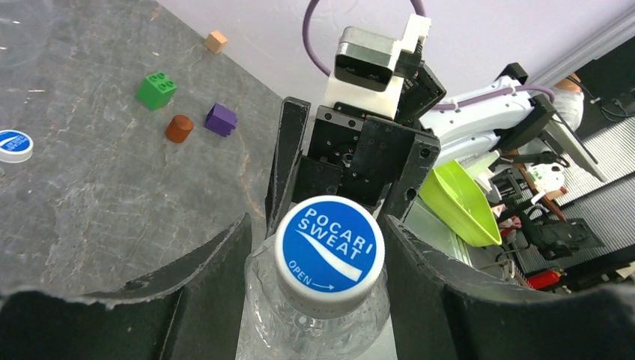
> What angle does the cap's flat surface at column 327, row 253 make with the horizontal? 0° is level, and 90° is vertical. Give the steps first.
Normal (right, down, forward): (-0.01, -0.56, -0.83)
Up: (0.64, -0.54, -0.55)
Result: 41°
